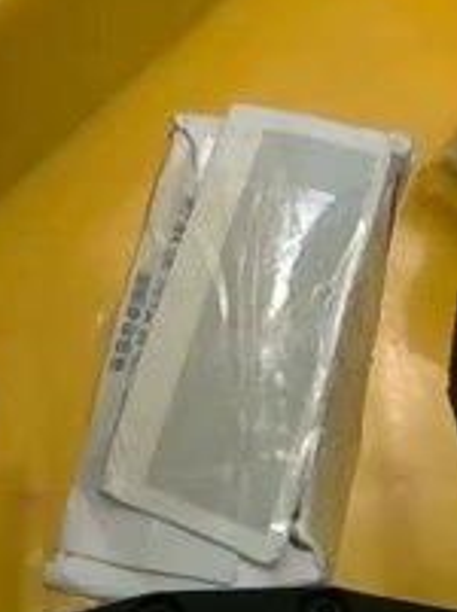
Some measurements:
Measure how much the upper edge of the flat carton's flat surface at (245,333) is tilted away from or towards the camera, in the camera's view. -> 16 degrees away
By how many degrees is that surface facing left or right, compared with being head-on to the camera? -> 4 degrees right
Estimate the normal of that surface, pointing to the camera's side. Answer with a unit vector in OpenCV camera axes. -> x=0.06, y=-0.30, z=-0.95
